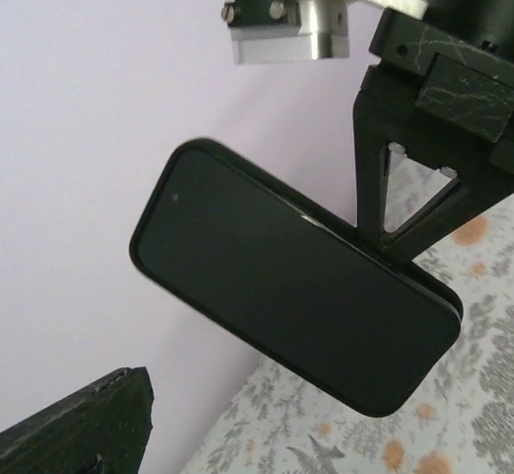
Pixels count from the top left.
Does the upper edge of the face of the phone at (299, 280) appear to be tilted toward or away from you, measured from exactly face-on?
toward me

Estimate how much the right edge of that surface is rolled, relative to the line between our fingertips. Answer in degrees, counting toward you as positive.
6

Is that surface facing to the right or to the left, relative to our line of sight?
to the left

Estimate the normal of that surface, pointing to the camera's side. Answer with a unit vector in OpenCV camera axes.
x=-0.31, y=0.31, z=-0.90

